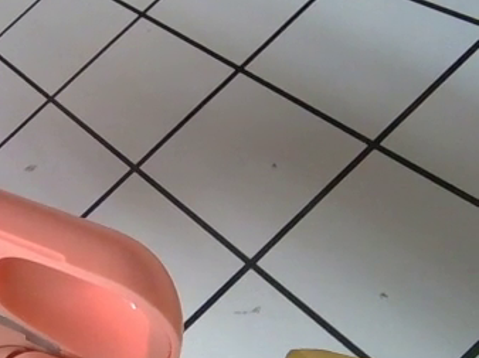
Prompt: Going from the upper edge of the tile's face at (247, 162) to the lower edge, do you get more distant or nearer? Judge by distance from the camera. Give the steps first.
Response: Normal (right, down, forward): (-0.10, -0.47, -0.88)
Result: nearer

